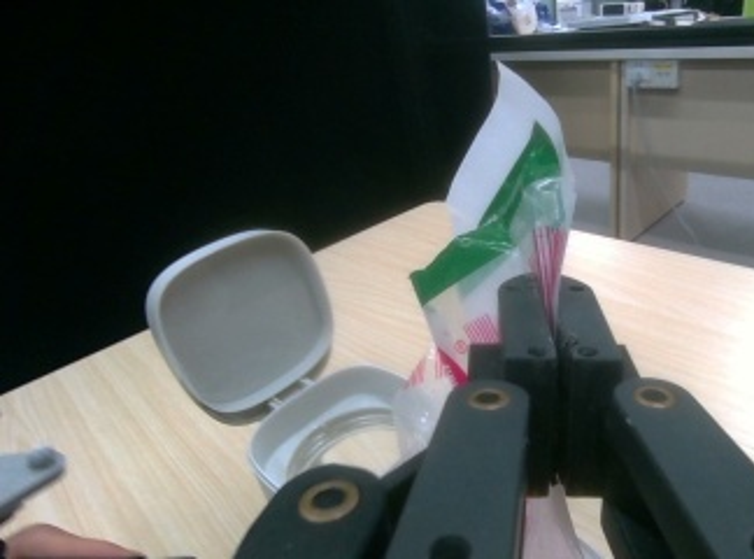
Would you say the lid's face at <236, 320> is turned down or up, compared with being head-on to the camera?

Down

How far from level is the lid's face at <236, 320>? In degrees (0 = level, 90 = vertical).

90 deg

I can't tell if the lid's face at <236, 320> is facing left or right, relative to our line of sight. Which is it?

Right

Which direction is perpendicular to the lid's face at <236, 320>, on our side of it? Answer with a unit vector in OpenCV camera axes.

(0.66, 0.21, -0.72)

